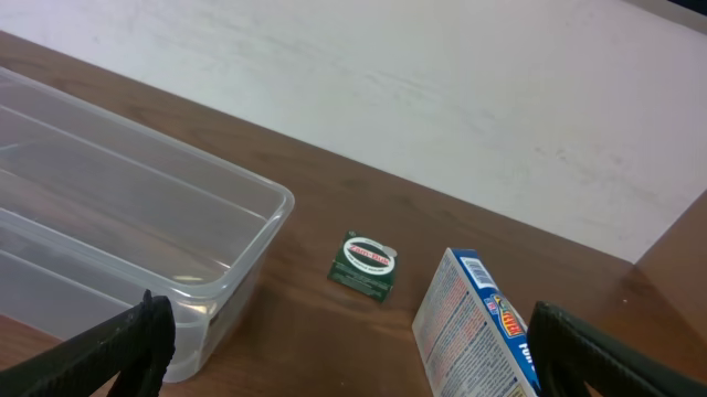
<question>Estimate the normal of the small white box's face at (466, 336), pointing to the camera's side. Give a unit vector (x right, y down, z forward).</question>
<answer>[-0.95, -0.14, -0.27]</answer>
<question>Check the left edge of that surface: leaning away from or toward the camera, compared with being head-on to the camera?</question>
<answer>away</answer>
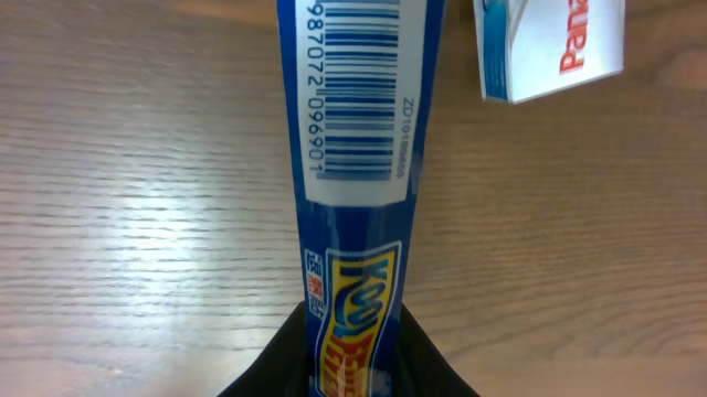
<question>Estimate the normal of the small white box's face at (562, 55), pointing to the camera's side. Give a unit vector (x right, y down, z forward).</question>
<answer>[0.20, 0.44, -0.88]</answer>
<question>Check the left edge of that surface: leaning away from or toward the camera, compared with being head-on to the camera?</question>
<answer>toward</answer>
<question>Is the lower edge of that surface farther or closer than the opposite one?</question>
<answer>farther</answer>
